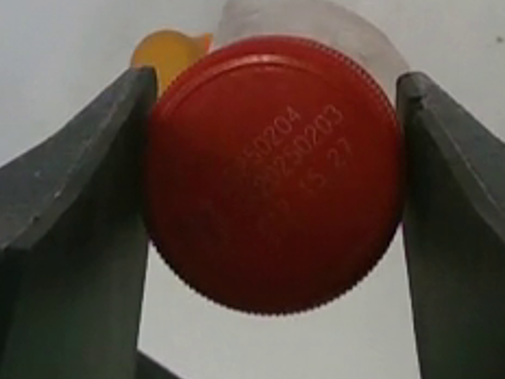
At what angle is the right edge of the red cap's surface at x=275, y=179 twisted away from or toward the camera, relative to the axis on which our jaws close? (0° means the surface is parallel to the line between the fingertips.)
Toward the camera by 2°

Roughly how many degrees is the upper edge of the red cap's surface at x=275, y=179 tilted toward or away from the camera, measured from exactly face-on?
Toward the camera by 13°

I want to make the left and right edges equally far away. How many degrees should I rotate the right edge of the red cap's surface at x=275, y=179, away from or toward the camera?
Turn it away from the camera by 3°

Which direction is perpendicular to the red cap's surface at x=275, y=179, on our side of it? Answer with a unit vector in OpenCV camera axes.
x=-0.08, y=0.24, z=-0.97

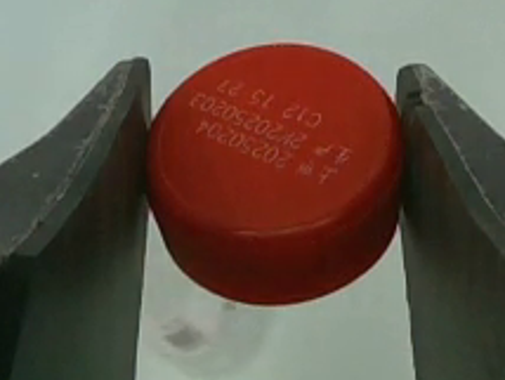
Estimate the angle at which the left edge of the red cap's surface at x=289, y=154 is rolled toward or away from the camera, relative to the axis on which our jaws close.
Away from the camera by 5°

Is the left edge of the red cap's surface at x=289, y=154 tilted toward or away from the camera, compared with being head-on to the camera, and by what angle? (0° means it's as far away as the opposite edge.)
Away from the camera by 7°

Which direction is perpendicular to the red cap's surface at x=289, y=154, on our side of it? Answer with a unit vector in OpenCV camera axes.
x=-0.12, y=-0.59, z=-0.80

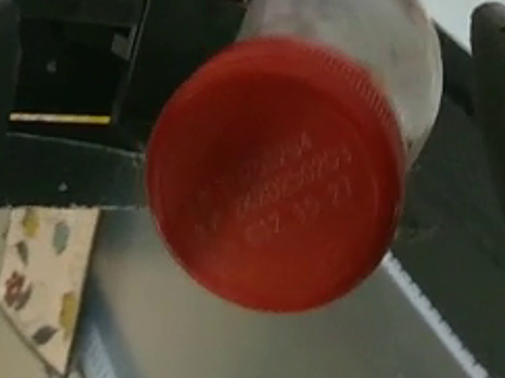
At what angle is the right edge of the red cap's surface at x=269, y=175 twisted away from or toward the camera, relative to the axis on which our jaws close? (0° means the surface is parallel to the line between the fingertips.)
Toward the camera by 13°

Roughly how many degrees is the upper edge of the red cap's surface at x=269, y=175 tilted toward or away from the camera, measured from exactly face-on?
Toward the camera by 14°

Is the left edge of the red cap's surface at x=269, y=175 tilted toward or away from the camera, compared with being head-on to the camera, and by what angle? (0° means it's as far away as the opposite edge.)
Away from the camera by 13°

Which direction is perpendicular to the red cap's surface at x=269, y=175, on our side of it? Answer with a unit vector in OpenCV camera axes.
x=-0.24, y=0.25, z=-0.94

